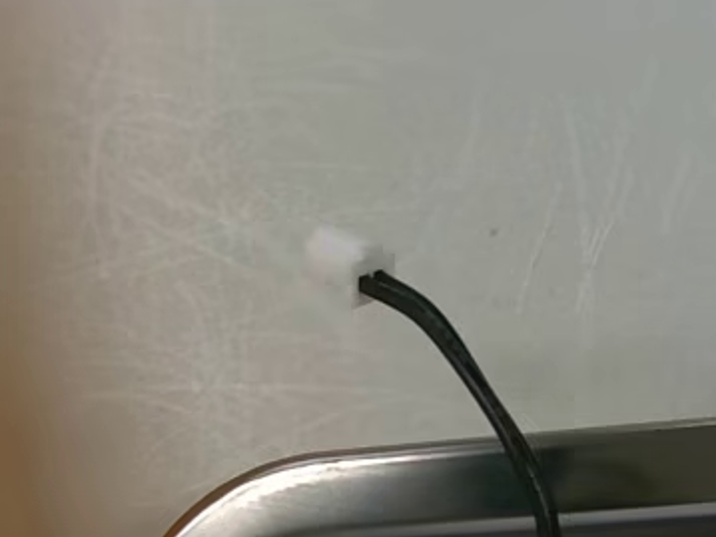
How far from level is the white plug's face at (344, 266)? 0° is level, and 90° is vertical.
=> 1 degree
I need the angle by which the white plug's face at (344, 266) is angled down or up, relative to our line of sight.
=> Up by 9 degrees
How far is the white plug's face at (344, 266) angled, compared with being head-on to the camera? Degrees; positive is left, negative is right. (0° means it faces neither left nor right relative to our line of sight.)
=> 11
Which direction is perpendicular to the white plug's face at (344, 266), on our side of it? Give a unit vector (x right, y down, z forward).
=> (-0.17, -0.16, -0.97)
